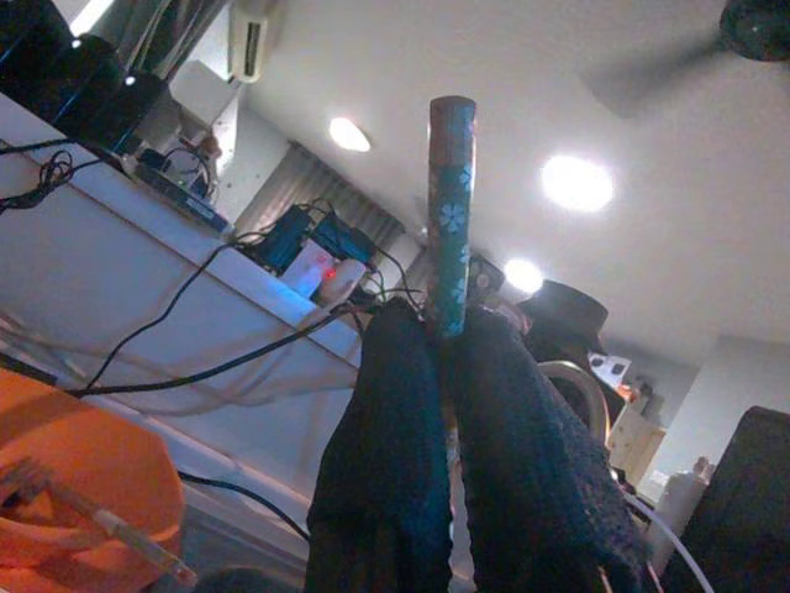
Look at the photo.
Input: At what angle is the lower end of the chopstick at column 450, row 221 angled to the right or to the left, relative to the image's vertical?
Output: Left by 1°
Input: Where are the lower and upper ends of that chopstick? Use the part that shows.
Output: column 448, row 339 and column 452, row 96
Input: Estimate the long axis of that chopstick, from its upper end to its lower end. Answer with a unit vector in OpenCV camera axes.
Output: [0.00, 0.98, 0.18]
